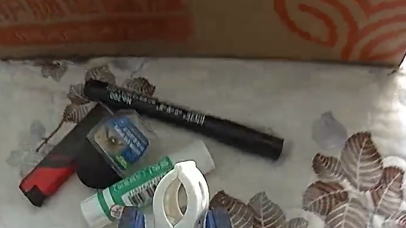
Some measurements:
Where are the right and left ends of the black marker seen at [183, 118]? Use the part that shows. [282, 151] and [84, 85]
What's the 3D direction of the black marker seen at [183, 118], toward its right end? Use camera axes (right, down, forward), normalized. (0.93, 0.30, -0.22)
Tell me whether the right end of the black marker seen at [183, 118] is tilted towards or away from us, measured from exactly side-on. Towards.
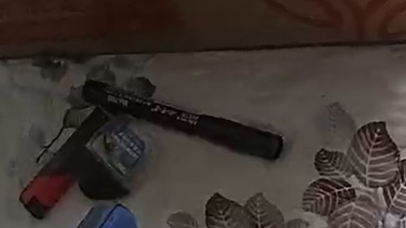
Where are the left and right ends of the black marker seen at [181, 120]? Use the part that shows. [82, 88] and [282, 150]
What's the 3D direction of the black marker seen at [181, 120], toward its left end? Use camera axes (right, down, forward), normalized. (-0.87, -0.25, 0.43)
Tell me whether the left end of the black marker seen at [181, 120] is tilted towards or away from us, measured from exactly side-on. Away.
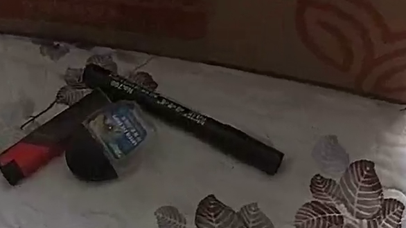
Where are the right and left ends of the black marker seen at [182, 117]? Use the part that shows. [279, 166] and [84, 69]
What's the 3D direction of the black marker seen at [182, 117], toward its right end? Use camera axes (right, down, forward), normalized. (0.87, 0.43, -0.23)
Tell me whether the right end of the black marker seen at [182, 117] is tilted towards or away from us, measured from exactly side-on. Towards.
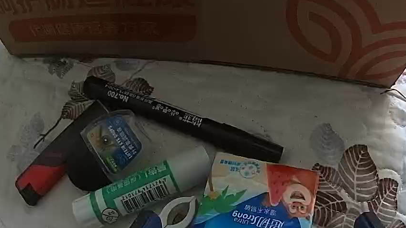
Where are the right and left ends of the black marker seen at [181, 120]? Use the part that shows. [280, 157] and [83, 82]
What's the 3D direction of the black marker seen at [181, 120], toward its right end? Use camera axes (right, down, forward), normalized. (0.92, 0.34, -0.21)
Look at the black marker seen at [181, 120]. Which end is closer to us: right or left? The right end.
